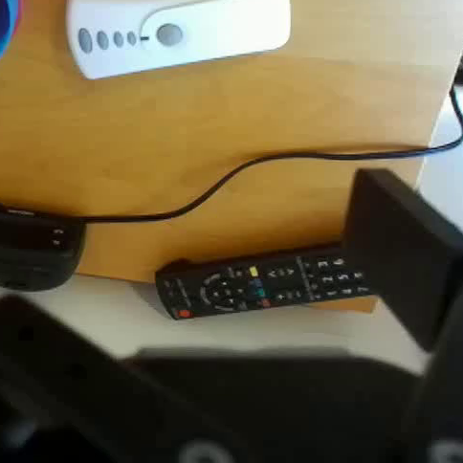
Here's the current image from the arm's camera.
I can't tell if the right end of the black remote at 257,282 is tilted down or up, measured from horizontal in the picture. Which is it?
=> up
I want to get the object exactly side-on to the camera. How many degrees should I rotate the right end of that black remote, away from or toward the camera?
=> turn it 7 degrees away from the camera
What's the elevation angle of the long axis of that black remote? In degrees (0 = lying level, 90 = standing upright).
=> 2 degrees
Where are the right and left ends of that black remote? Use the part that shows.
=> 366,266 and 157,298
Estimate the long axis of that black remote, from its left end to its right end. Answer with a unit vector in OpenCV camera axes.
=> x=0.97, y=-0.20, z=-0.14
